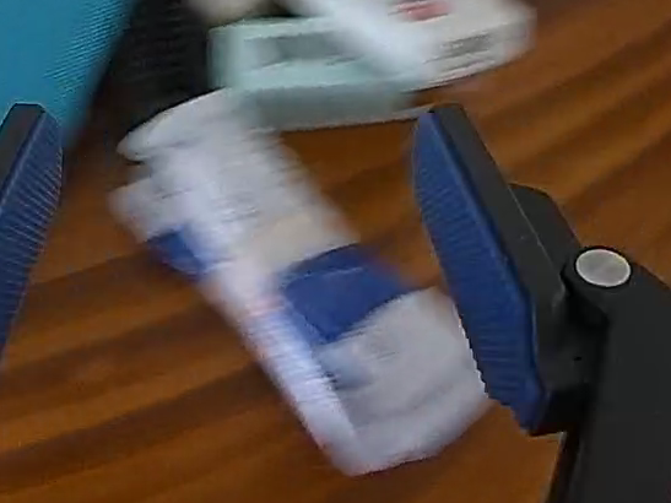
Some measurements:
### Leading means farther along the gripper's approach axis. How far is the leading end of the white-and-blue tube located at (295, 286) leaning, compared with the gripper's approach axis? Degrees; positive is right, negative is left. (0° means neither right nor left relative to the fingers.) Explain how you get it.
Ends: upper (152, 114); lower (446, 448)
Axis, lower to upper (right, down, forward): (-0.65, -0.72, 0.24)
Fingers: (-0.13, -0.64, 0.75)
Result: -38

